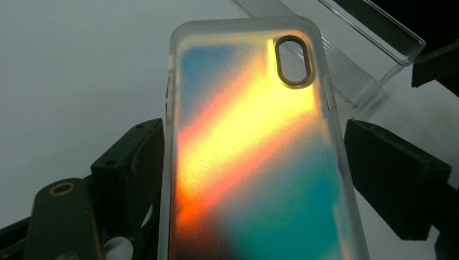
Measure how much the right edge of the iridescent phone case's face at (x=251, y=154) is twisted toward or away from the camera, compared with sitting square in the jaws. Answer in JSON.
{"direction": "toward", "degrees": 3}
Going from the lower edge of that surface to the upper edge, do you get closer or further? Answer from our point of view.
further
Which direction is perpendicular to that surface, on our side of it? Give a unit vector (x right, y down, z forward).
(-0.04, -0.27, -0.96)
